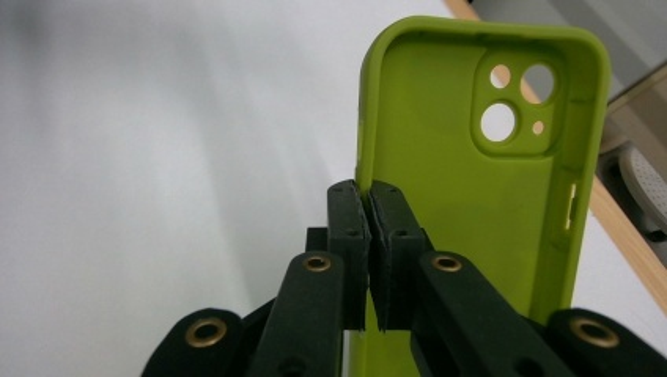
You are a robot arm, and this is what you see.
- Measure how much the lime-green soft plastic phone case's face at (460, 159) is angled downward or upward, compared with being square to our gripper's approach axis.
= Up by 9°.
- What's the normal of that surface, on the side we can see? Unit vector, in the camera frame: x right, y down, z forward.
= (0.03, 0.17, -0.99)
